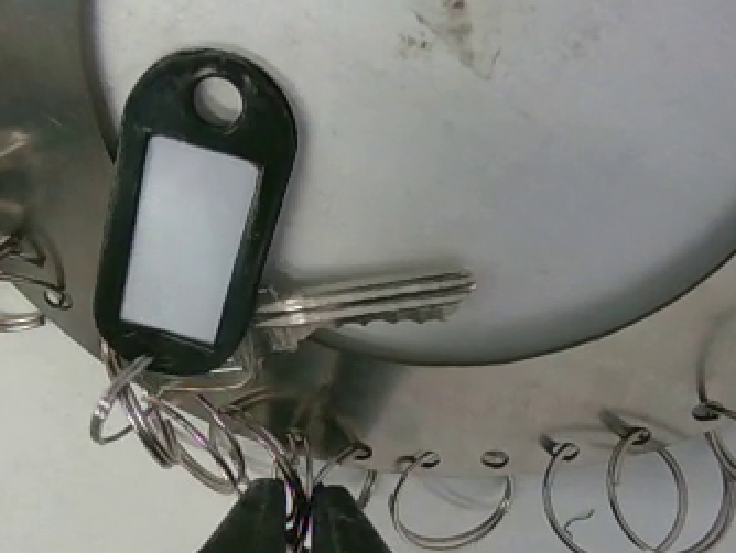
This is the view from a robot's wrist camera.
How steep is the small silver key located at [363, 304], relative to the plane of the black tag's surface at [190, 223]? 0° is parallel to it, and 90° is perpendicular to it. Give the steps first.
Ends: right [476, 289]; left [252, 319]
Axis, left to right (right, down, forward): [0.98, -0.14, -0.13]
Other normal: [-0.01, 0.54, -0.84]
Result: 1°.
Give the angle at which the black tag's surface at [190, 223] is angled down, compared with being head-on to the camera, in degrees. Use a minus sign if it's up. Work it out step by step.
Normal (right, down, forward): [-0.01, 0.54, -0.84]
Result: 30
